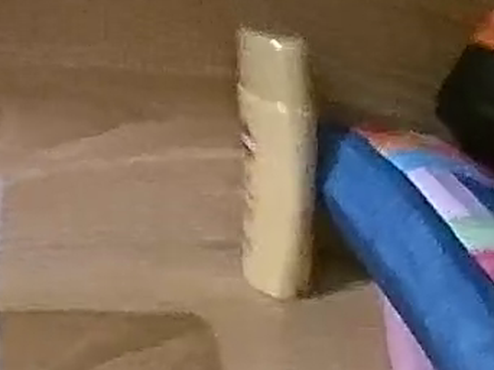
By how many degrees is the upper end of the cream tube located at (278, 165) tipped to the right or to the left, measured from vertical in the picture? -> 1° left
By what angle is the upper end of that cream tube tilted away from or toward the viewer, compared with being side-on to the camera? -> 19° toward
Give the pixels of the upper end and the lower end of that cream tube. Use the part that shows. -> (272, 30) and (275, 299)
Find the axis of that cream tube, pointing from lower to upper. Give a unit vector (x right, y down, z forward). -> x=0.05, y=-0.94, z=-0.34
